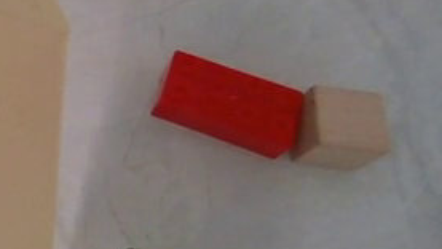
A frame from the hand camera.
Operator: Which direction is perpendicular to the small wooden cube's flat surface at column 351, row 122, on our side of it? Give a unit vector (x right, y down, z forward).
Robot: x=0.32, y=-0.34, z=-0.89
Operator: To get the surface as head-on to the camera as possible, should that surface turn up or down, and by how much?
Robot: Turn it 23 degrees down.
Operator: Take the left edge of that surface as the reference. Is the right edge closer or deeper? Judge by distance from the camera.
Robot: Deeper.
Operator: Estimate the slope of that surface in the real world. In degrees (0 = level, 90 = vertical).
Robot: 1 degree.
